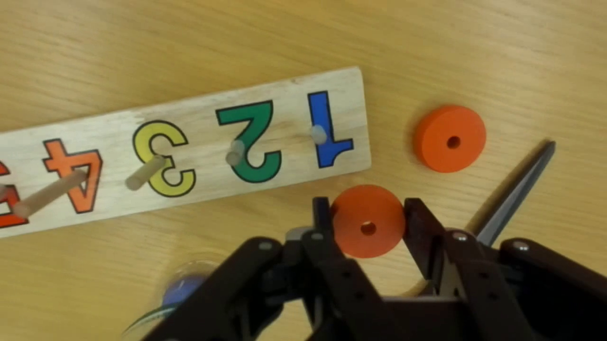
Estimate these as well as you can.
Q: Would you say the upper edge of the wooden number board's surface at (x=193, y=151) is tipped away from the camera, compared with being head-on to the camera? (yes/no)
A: no
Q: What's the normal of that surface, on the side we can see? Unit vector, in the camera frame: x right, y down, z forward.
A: x=0.05, y=0.36, z=-0.93
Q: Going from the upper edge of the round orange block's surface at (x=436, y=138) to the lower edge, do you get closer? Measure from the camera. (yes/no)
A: no
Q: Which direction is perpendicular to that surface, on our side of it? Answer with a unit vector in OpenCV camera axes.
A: x=0.03, y=0.36, z=-0.93
